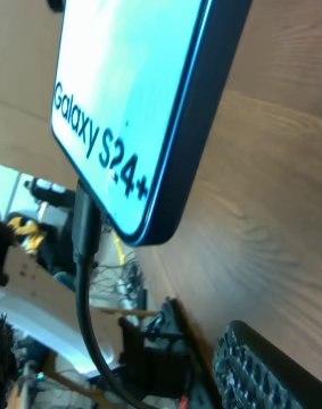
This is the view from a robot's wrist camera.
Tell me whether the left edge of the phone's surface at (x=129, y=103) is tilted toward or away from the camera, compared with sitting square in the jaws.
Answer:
Away from the camera.
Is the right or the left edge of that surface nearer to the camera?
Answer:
The right edge.
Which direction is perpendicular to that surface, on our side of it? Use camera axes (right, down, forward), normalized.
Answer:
(-0.84, -0.05, -0.54)
